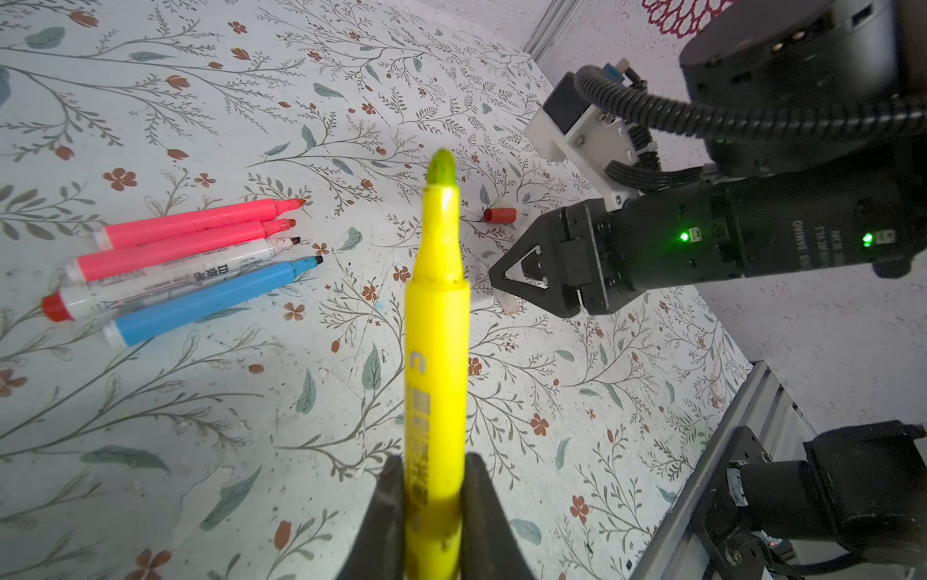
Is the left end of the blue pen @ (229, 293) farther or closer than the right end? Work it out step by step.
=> Ends: left (106, 340); right (322, 258)
Axis, right to left (right, down, forward): x=-0.62, y=0.38, z=-0.69
Result: closer
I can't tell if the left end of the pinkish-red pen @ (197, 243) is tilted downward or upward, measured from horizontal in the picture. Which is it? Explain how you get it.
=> Ends: left (66, 273); right (295, 220)
Result: downward
